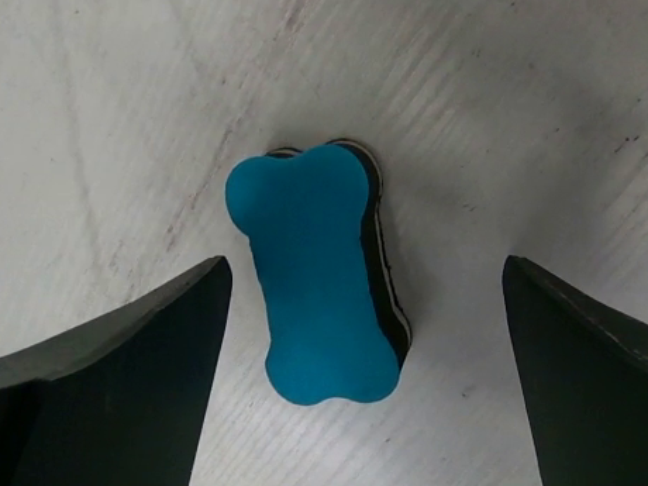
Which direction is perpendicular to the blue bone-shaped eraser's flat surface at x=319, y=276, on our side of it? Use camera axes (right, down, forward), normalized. x=-0.29, y=0.26, z=-0.92
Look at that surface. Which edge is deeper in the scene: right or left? Left
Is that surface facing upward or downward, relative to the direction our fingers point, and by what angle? 39° up
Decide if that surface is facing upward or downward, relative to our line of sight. Down
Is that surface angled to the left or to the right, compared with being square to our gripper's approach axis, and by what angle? 15° left
